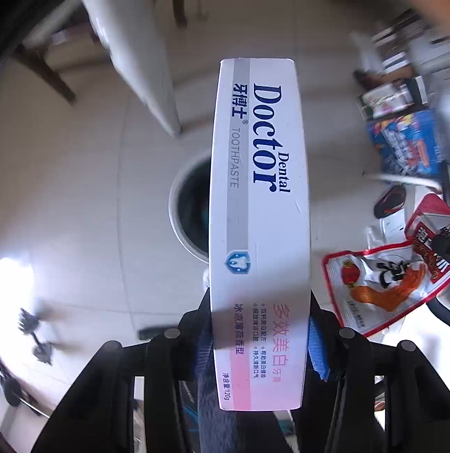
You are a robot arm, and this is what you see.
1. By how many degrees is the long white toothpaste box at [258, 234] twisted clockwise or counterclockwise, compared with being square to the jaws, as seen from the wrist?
0 degrees.
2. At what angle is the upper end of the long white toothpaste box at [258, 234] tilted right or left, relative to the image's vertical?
0 degrees.
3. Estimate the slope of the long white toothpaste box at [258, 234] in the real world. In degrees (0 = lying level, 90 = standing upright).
13 degrees.
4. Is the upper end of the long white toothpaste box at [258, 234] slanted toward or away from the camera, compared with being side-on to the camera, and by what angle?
6 degrees away from the camera.
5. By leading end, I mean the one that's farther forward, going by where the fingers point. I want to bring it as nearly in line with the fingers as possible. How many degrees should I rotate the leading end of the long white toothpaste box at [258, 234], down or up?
Turn it 73 degrees down.
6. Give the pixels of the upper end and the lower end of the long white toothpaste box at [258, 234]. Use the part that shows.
[258, 57] and [257, 411]
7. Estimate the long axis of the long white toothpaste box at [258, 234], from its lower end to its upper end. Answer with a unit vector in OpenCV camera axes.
(0.01, -1.00, 0.08)
